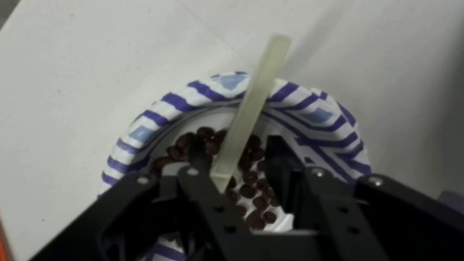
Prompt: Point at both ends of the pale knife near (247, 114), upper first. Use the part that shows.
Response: (283, 34) and (214, 190)

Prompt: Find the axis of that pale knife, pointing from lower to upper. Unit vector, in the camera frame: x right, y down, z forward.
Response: x=0.34, y=-0.81, z=-0.48

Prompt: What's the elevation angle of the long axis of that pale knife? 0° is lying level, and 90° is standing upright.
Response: 17°

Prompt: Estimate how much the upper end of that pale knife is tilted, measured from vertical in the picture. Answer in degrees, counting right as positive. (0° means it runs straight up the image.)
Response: 24

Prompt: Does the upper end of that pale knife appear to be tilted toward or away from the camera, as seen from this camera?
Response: toward

